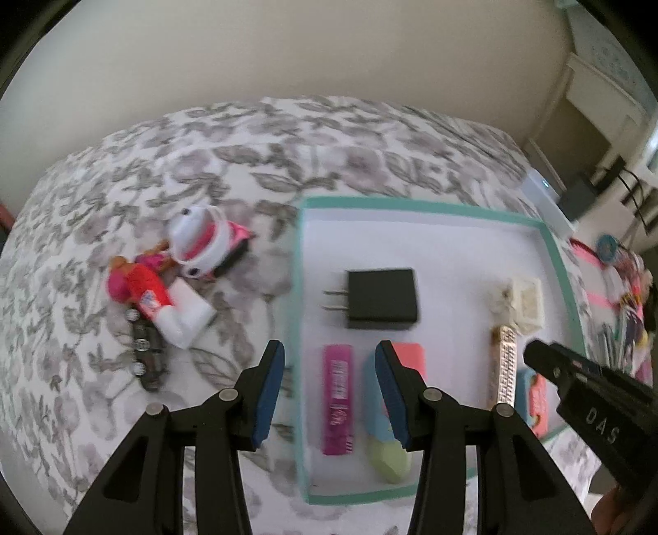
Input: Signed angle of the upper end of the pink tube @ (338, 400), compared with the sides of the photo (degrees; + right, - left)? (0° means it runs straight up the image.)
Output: 1
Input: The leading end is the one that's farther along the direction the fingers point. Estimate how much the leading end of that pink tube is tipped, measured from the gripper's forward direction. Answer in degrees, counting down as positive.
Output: -51
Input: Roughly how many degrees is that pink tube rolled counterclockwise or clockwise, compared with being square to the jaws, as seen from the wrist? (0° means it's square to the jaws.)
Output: clockwise by 1 degree
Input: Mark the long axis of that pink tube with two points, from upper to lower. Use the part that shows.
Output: (338, 344) and (337, 455)
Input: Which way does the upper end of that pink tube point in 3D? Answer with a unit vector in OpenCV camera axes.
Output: [0.01, -0.89, 0.45]
